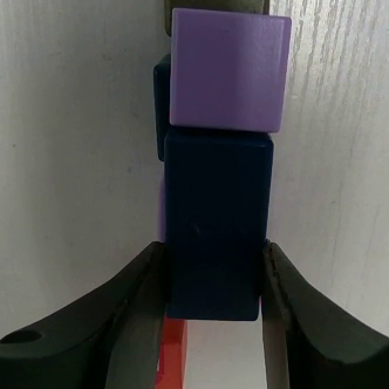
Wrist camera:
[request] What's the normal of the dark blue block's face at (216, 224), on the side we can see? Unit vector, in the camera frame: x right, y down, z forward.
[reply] x=-0.05, y=0.35, z=-0.93
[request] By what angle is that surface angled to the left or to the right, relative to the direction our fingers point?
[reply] Right by 2 degrees
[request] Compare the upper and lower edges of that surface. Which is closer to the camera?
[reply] Upper
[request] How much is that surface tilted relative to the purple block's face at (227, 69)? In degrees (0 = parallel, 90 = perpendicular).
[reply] 3 degrees
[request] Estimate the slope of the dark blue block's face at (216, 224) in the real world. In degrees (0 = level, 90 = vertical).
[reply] 2 degrees
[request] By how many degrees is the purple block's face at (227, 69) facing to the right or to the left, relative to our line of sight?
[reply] Left by 2 degrees
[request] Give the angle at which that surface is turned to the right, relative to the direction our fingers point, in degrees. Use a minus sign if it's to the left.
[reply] -1
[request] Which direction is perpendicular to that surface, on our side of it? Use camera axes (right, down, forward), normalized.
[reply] x=-0.10, y=0.33, z=-0.94
